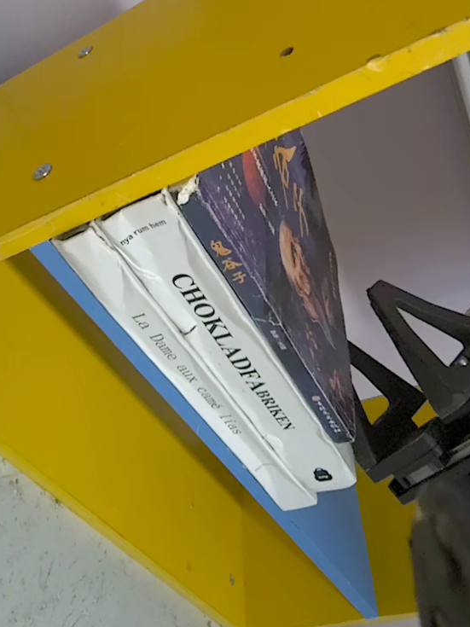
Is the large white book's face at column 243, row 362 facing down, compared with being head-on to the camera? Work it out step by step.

Normal (right, down, forward): x=0.01, y=0.75, z=-0.66
Result: Yes.

